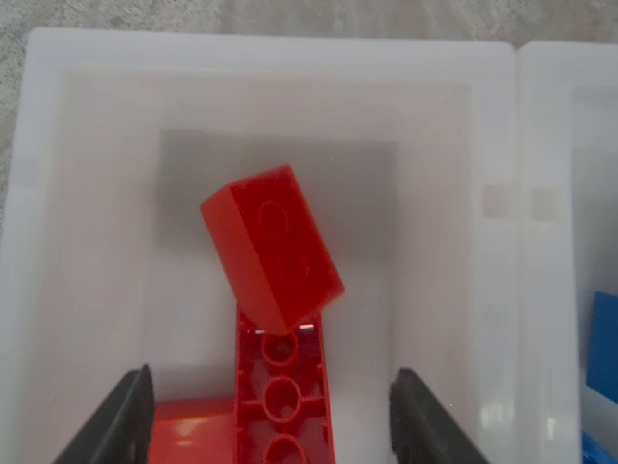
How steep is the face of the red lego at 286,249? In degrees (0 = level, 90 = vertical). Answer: 23 degrees
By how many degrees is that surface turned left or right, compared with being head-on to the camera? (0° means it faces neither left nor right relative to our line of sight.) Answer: 18 degrees right
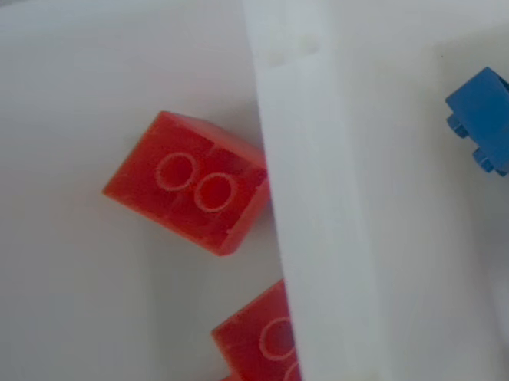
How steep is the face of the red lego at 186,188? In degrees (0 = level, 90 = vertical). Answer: 3 degrees
